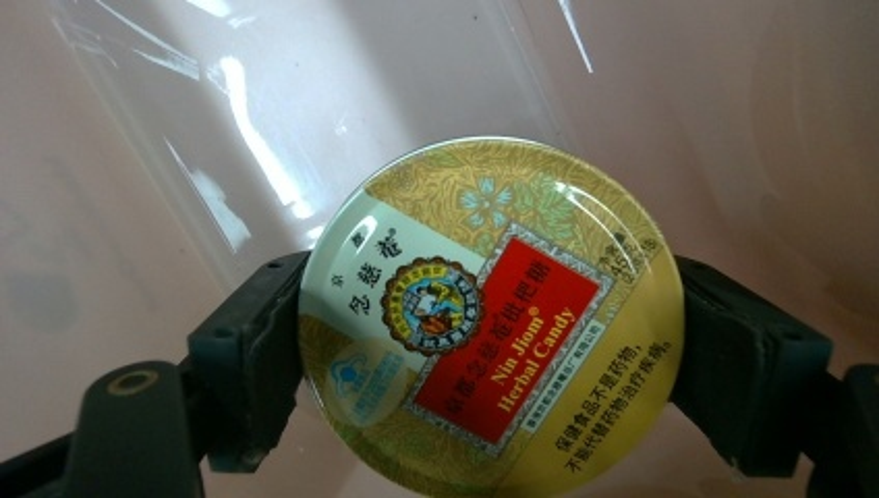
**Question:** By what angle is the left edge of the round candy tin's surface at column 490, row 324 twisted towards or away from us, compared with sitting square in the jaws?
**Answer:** Away by 3°

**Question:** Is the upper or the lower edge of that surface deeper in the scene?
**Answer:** Lower

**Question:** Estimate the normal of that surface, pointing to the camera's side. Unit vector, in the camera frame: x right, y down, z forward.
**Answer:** x=-0.05, y=0.17, z=-0.98

